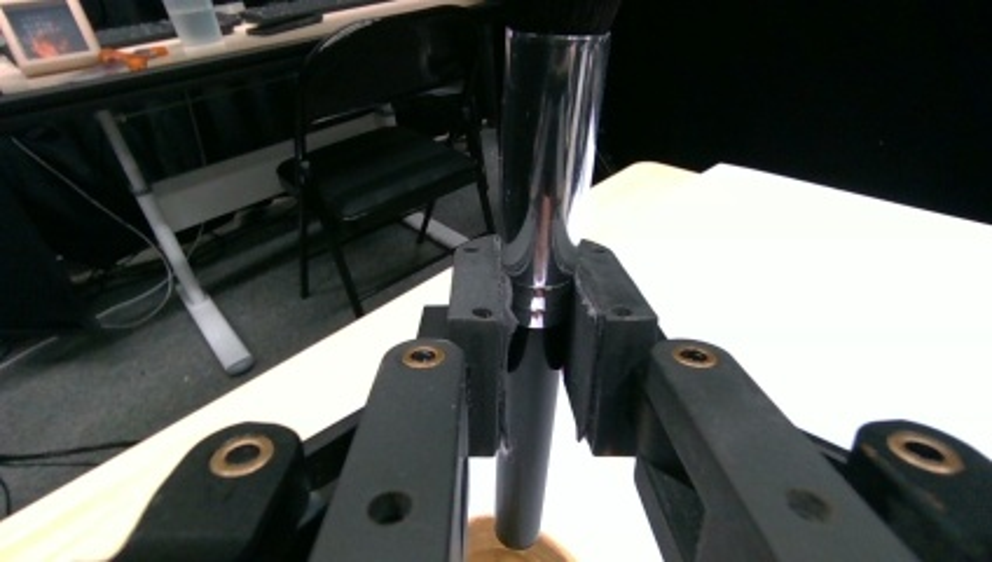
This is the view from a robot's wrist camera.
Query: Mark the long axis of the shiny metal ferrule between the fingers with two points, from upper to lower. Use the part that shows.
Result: (558, 31) and (530, 327)
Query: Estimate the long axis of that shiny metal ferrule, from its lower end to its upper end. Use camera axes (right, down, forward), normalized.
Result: [0.04, -0.85, -0.53]
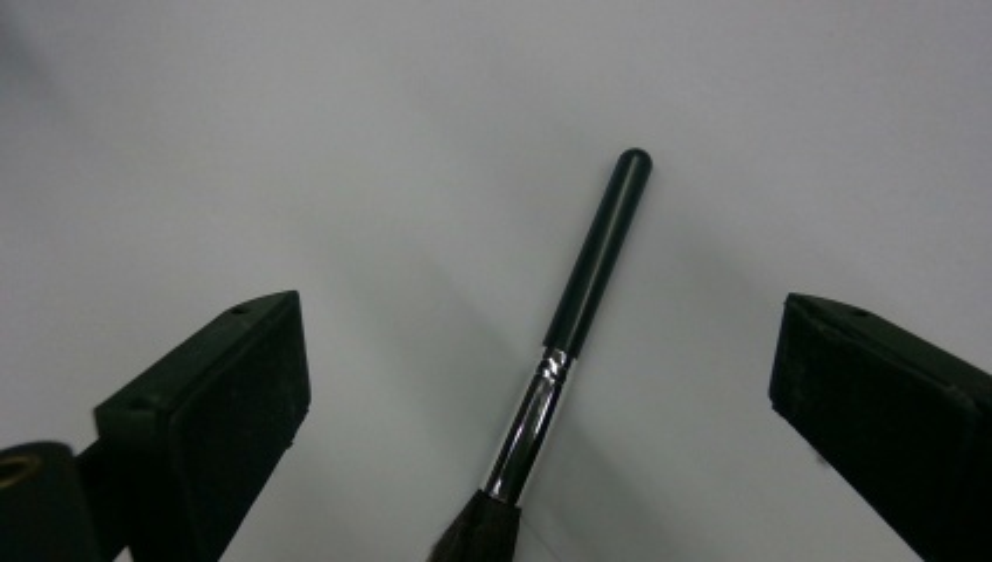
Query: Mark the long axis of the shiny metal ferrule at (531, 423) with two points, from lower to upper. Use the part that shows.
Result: (499, 501) and (560, 350)
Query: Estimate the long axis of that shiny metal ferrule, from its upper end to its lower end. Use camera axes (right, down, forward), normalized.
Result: [-0.40, 0.87, -0.28]
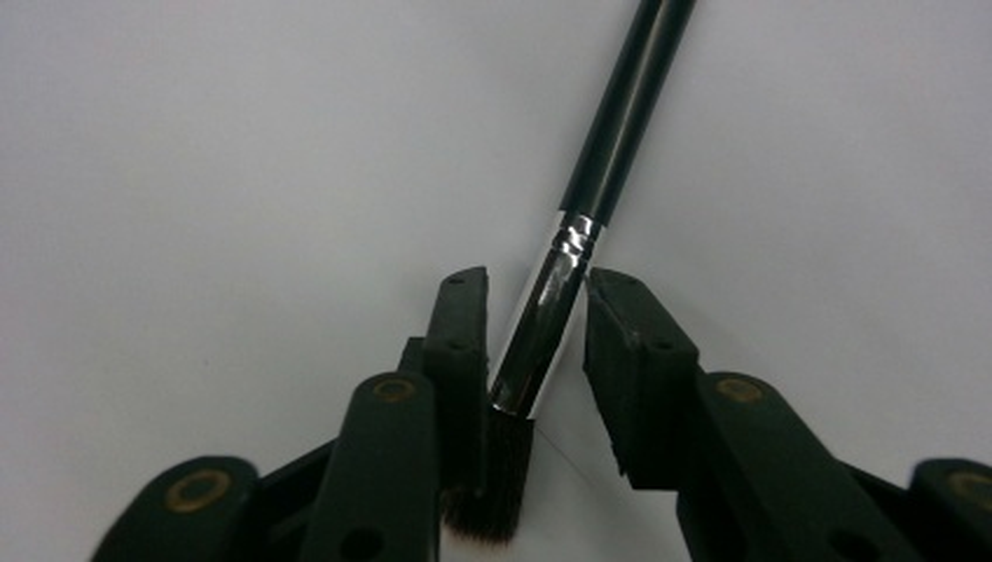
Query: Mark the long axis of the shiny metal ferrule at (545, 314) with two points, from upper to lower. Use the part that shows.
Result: (583, 215) and (506, 413)
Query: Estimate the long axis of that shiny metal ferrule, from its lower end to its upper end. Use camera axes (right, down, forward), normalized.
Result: [0.36, -0.93, 0.01]
